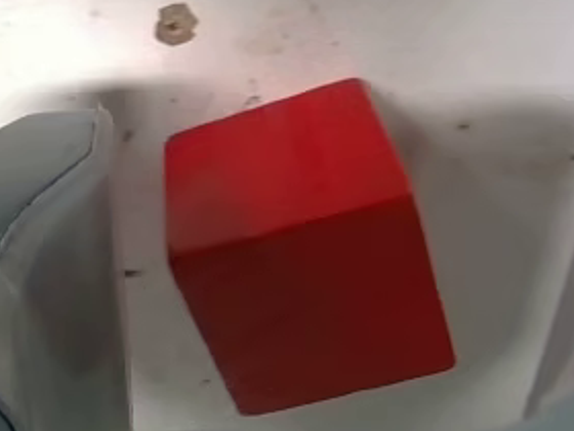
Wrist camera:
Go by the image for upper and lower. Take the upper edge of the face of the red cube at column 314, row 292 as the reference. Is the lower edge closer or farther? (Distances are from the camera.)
Farther
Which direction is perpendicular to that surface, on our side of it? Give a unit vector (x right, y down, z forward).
(0.17, 0.51, -0.84)
